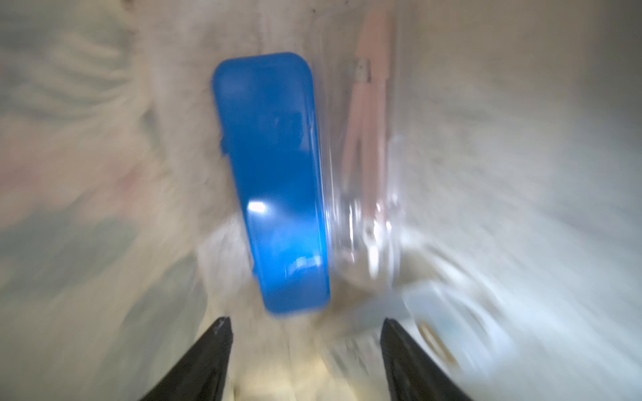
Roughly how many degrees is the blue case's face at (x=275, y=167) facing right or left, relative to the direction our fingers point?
right by 4°
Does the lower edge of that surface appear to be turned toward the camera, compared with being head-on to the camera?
no
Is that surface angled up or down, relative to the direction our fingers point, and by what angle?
up by 6°
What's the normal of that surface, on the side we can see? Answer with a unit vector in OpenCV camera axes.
x=0.10, y=0.35, z=-0.93
